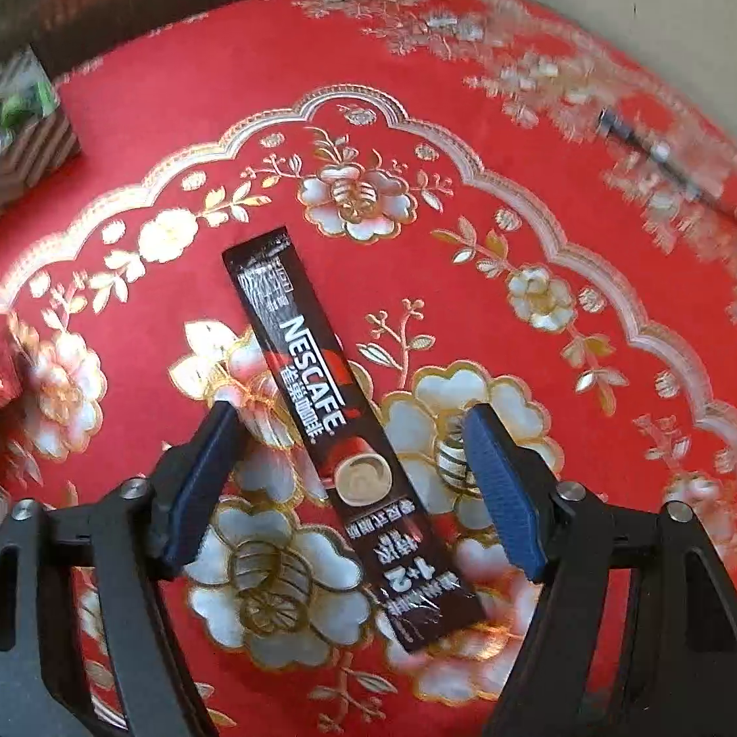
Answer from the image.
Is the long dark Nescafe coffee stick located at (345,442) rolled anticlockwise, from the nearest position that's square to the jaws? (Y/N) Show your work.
Ends: upper (253,236); lower (447,639)
Axis, lower to upper (right, down, forward): [-0.44, -0.86, 0.28]
Fingers: [-0.05, -0.39, 0.92]
Result: Y
